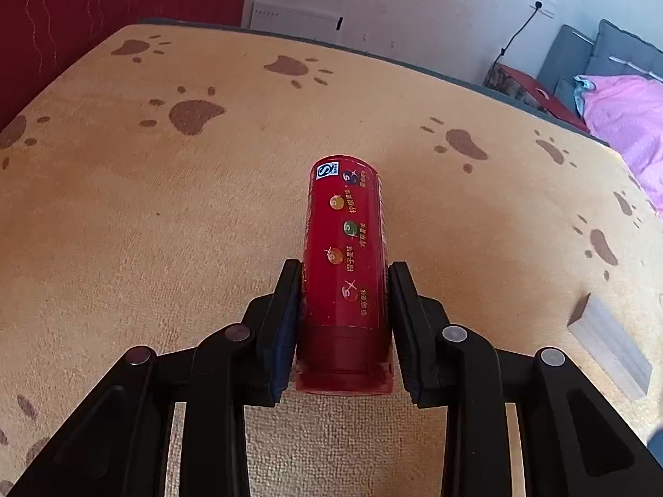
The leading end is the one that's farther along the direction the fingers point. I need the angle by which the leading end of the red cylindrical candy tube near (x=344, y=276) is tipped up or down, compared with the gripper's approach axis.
up by 36 degrees
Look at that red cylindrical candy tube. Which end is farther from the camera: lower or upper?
upper
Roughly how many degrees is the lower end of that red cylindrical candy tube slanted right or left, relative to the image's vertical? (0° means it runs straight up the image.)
0 degrees
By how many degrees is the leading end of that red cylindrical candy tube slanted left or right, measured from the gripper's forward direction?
0 degrees
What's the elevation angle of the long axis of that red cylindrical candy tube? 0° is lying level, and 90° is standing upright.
8 degrees
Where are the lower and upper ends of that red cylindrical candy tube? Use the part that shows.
(x=344, y=396) and (x=344, y=154)
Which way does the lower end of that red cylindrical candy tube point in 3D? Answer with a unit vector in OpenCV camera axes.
x=-0.02, y=0.89, z=-0.46
